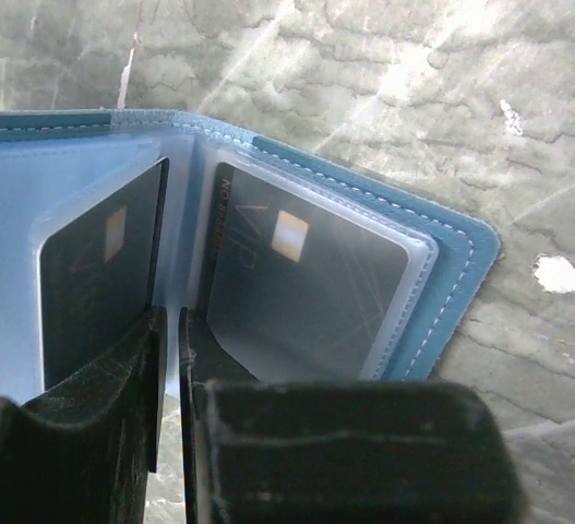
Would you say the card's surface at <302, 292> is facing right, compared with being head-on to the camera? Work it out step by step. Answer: Normal (right, down, forward): x=-0.51, y=0.33, z=-0.79
Result: no
